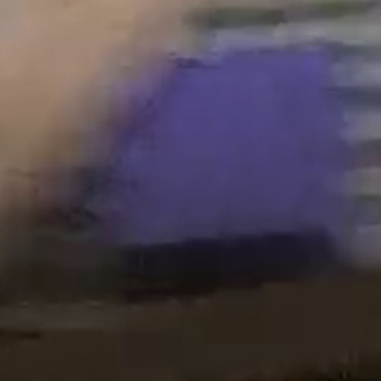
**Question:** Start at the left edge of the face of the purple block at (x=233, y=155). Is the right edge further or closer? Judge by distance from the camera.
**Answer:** Closer

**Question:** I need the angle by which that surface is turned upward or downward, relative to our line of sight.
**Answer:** Upward by 40°

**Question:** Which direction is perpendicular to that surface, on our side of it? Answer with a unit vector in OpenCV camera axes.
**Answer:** (-0.32, -0.59, -0.74)

